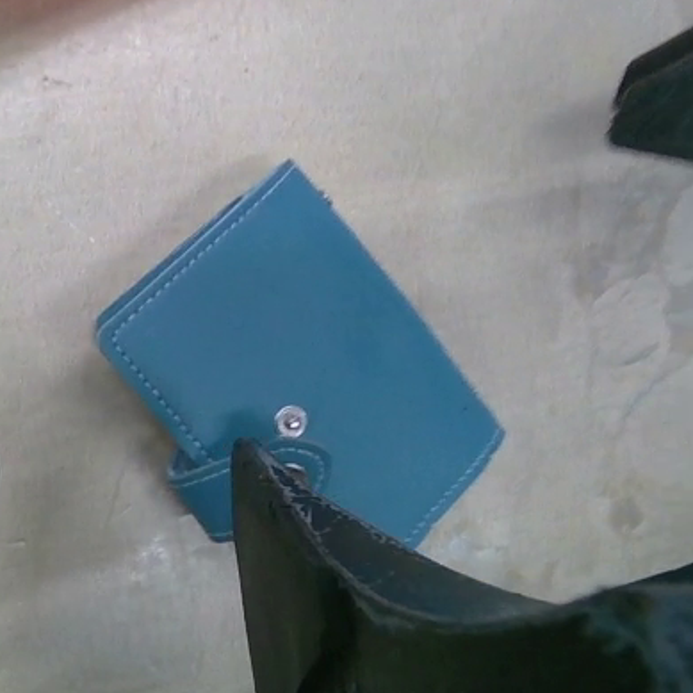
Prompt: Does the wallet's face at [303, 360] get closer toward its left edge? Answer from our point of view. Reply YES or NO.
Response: YES

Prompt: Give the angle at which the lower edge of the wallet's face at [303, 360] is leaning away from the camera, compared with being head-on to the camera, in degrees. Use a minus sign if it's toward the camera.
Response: -2

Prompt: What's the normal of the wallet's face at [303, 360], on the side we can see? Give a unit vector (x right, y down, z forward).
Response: x=0.54, y=-0.05, z=-0.84

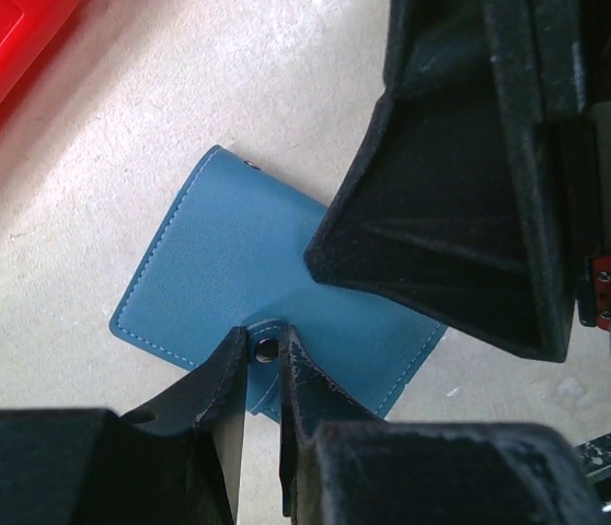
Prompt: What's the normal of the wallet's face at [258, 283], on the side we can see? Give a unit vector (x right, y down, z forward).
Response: x=0.03, y=0.16, z=-0.99

